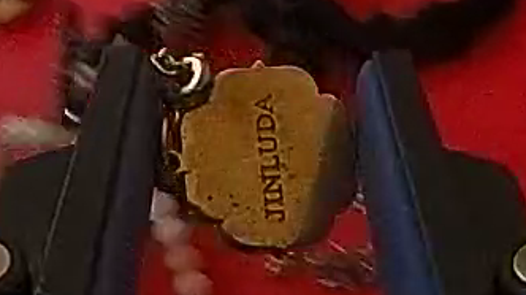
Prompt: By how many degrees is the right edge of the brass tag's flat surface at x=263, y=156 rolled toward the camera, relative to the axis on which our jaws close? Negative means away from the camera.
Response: 4

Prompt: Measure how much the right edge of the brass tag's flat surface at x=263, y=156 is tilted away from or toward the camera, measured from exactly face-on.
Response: Toward by 3°

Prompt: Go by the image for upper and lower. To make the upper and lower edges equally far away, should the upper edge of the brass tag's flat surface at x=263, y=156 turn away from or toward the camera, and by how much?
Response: Turn it toward the camera by 15°

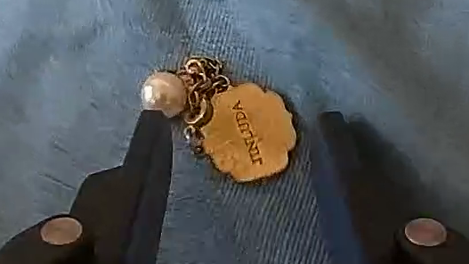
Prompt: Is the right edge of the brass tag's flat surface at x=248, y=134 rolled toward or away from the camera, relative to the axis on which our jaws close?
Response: Toward

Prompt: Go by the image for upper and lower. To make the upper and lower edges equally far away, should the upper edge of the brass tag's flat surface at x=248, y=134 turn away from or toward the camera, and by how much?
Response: Turn it toward the camera by 16°

